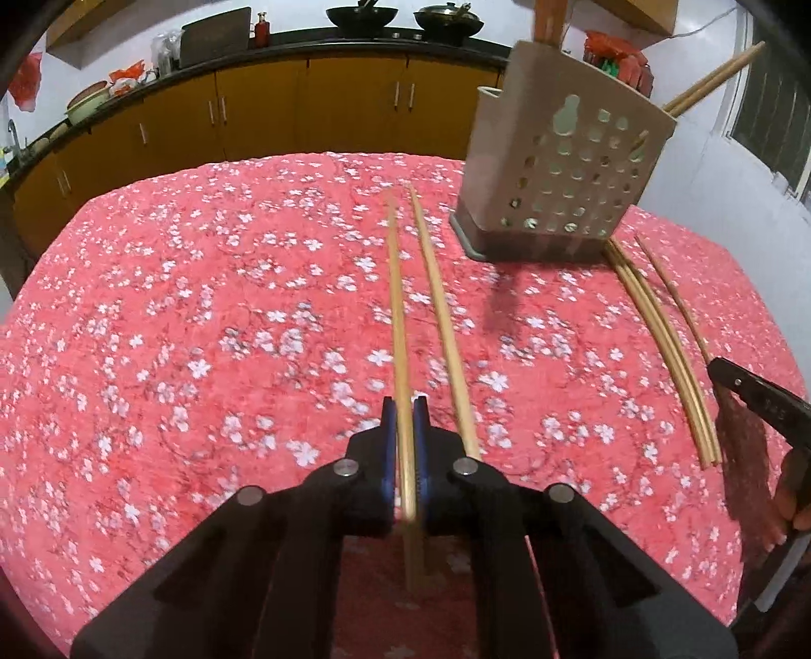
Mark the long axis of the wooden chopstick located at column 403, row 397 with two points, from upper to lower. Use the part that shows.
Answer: column 391, row 198 and column 416, row 592
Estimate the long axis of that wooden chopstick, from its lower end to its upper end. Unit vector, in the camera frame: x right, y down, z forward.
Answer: [-0.06, -0.75, 0.66]
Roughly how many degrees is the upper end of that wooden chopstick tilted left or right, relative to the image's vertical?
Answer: 4 degrees left
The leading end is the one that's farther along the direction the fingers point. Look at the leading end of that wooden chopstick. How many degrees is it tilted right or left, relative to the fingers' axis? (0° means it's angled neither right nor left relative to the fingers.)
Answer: 4 degrees left
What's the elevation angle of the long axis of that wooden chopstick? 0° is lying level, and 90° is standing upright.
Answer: 5 degrees
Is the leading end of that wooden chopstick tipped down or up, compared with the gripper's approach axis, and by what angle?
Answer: 34 degrees up
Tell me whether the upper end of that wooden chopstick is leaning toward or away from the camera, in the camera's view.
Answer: away from the camera
